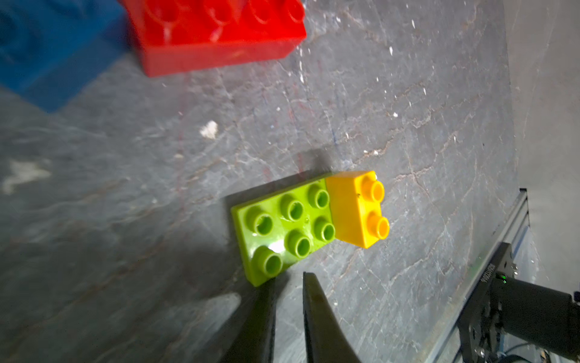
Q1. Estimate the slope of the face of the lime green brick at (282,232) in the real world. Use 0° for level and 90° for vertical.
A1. 1°.

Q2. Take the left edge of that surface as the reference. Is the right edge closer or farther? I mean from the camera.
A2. Farther.

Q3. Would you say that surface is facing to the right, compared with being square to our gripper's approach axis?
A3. Yes.

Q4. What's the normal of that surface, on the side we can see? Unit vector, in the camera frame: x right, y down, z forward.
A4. x=0.54, y=0.02, z=-0.84

